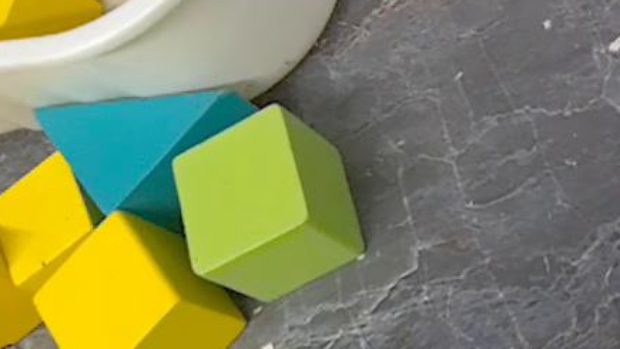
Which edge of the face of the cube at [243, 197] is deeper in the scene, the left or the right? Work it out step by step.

Normal (right, down, forward): x=-0.45, y=-0.30, z=-0.84
Result: the left edge

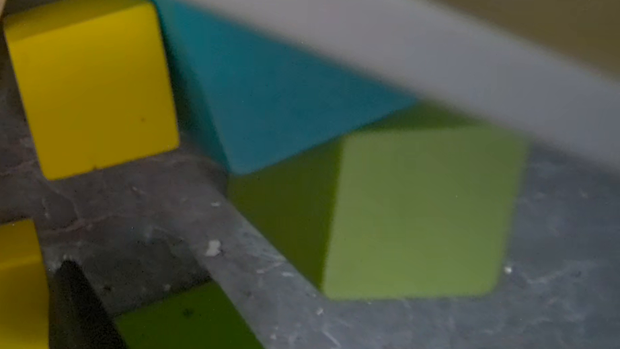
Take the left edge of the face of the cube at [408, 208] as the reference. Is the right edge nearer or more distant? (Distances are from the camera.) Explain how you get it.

Normal (right, down, forward): x=0.56, y=0.42, z=-0.71
Result: more distant

